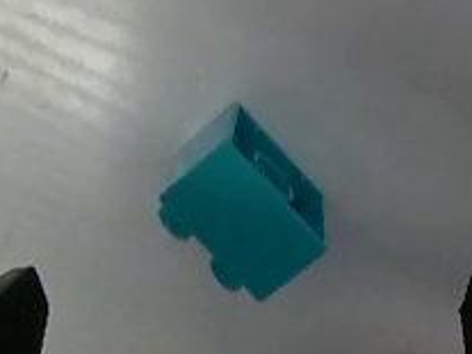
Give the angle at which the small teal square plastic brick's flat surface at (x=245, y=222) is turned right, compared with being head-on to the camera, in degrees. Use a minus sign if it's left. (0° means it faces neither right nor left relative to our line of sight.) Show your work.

Normal (right, down, forward): x=-0.12, y=0.33, z=-0.94
Result: -7

